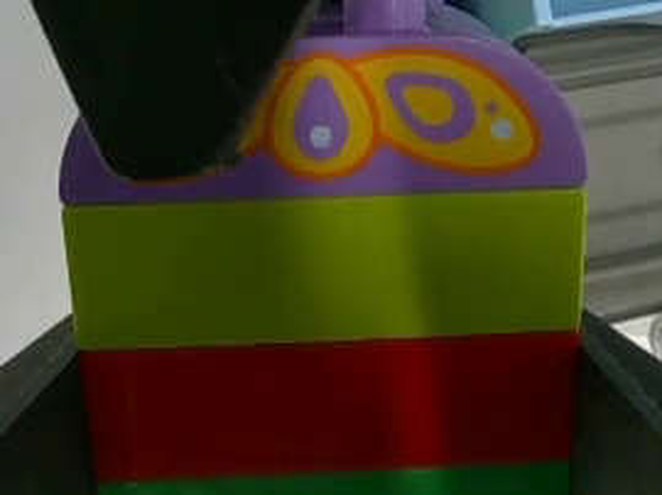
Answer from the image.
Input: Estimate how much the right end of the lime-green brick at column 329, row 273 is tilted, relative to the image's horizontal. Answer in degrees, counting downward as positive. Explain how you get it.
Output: Ends: right column 587, row 253; left column 67, row 293
Result: -4
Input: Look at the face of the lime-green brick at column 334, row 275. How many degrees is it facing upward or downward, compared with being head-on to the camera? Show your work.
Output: Normal (right, down, forward): x=0.05, y=0.37, z=-0.93
Result: 23 degrees downward
